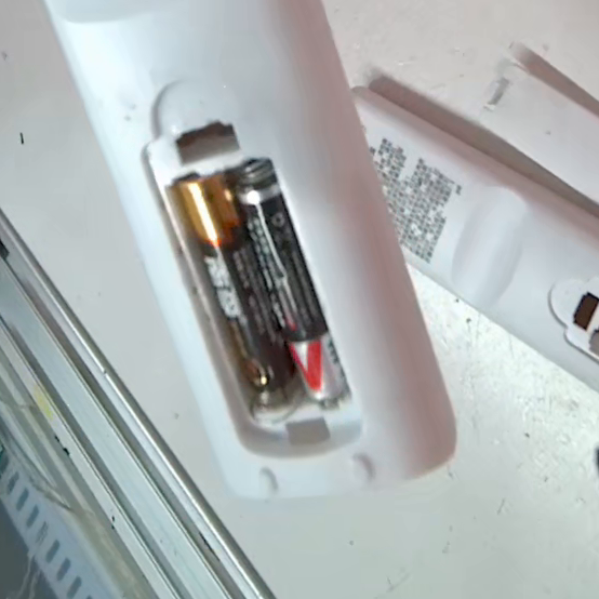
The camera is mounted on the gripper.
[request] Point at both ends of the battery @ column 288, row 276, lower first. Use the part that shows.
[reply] column 330, row 403 and column 249, row 161
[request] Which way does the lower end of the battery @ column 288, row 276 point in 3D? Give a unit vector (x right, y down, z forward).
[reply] x=0.31, y=0.83, z=0.47
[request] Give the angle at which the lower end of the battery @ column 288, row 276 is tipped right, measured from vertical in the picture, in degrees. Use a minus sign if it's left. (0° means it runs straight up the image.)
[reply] 18
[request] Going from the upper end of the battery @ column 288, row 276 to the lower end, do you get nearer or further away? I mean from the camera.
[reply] further away
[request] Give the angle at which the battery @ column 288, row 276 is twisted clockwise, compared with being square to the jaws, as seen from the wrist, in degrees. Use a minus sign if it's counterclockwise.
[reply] -19
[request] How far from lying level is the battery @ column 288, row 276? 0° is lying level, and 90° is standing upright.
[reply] 16°
